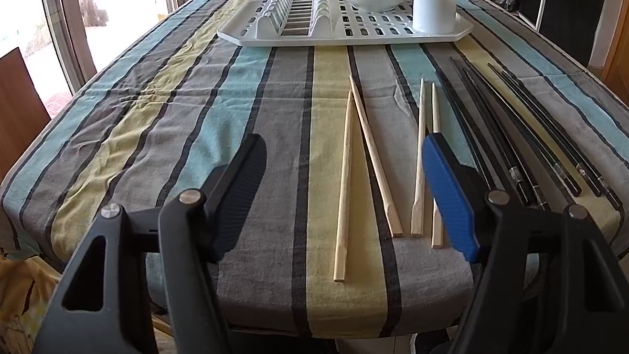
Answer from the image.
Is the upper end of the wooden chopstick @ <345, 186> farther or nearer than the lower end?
Farther.
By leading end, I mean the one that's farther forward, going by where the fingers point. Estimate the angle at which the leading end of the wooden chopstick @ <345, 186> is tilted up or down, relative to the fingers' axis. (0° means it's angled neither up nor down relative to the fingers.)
Up by 12 degrees.
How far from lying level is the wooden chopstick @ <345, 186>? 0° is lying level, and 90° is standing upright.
0 degrees.
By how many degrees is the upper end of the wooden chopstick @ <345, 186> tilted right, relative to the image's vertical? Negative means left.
3
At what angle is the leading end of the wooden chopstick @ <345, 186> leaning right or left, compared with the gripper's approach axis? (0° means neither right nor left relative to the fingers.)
Right by 4 degrees.
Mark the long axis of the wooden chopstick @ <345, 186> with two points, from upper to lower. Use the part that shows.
<350, 89> and <339, 281>
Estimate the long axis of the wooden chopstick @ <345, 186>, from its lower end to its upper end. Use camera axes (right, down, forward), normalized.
x=0.12, y=-0.76, z=0.64
